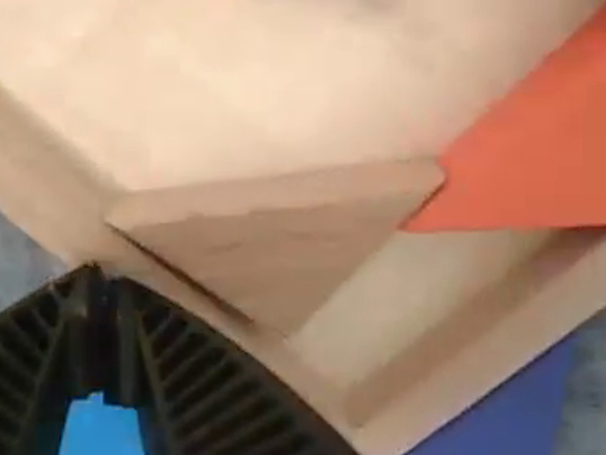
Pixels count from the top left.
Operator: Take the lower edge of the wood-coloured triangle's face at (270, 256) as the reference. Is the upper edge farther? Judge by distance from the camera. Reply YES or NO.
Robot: NO
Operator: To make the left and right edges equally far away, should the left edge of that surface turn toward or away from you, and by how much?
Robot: Turn it away from me by 8 degrees.
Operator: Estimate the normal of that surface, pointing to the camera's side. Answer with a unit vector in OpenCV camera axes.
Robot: (0.14, 0.63, -0.76)
